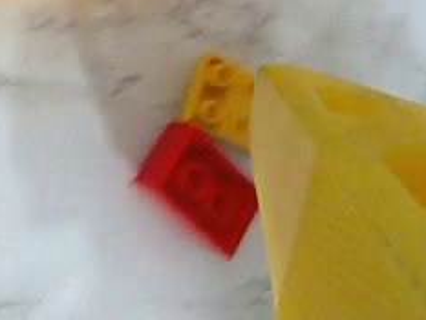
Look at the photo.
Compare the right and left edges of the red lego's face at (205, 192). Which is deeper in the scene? Right
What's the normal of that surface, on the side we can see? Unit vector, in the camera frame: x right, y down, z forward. [0.55, 0.11, -0.83]
